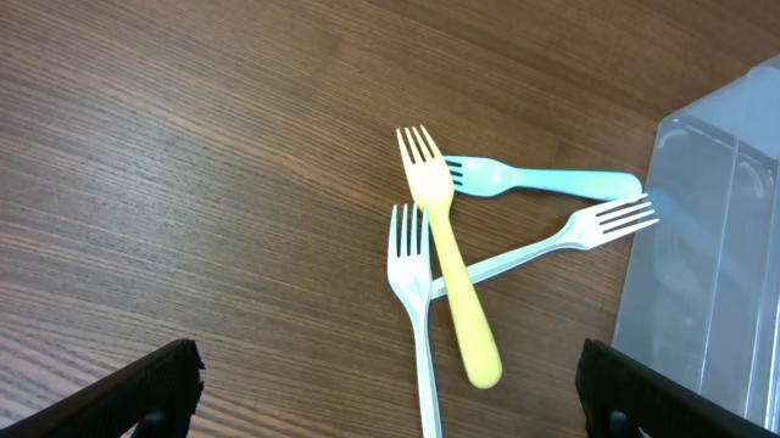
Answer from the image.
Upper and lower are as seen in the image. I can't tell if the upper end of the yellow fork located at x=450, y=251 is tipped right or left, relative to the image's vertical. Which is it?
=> Left
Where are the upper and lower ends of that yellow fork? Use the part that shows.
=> x=413, y=124 and x=489, y=387
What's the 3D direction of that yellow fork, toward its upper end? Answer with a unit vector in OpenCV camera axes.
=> [-0.27, -0.96, 0.05]
